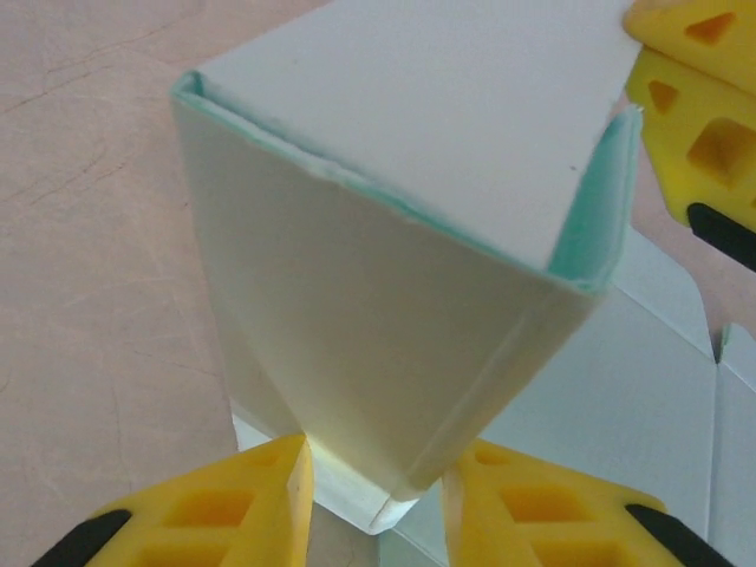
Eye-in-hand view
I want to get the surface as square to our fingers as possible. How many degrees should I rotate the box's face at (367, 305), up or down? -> turn it up by 18°
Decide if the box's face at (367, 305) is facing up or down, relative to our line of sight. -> down
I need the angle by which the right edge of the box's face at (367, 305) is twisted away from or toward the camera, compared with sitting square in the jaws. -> toward the camera by 27°
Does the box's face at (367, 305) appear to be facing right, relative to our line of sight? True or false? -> false
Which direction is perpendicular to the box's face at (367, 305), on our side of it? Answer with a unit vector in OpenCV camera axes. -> x=-0.44, y=0.63, z=-0.64
